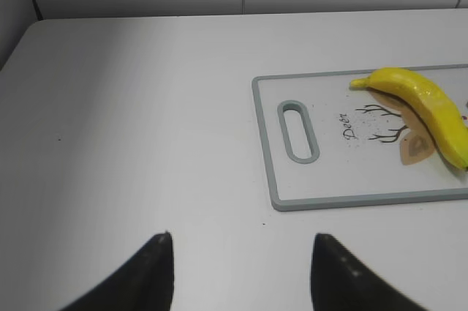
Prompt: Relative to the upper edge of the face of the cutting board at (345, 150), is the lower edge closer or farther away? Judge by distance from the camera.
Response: closer

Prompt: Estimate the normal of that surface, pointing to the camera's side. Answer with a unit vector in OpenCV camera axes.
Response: x=-0.02, y=-0.64, z=-0.76

